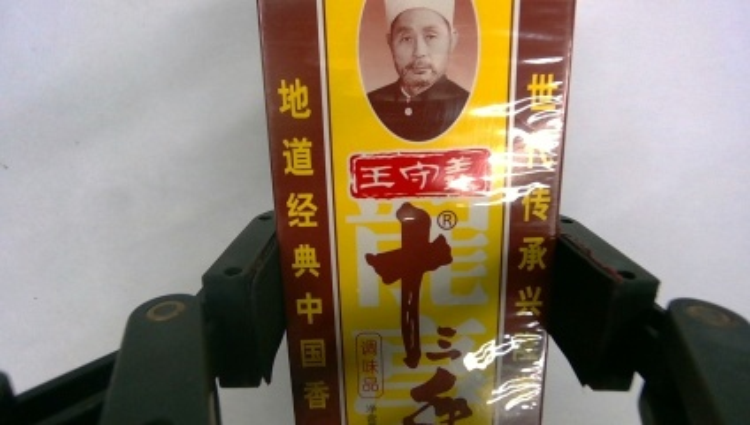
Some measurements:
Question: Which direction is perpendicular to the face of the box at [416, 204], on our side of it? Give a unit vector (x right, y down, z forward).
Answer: x=0.00, y=0.23, z=-0.97

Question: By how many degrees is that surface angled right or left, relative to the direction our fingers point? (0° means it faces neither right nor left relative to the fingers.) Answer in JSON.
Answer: {"direction": "none", "degrees": 0}

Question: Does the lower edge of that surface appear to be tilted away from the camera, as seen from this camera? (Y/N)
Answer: Y

